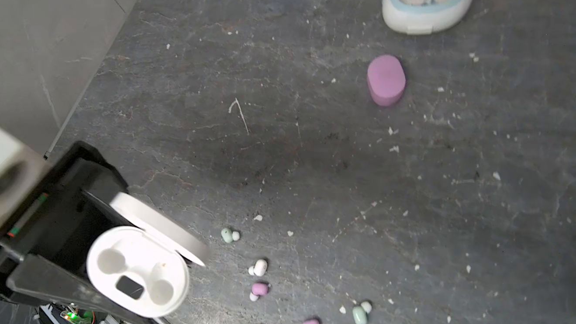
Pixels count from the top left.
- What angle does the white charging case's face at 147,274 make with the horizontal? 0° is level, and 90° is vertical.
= 33°
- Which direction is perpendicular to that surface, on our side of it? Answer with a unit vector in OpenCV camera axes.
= (0.34, -0.41, -0.85)
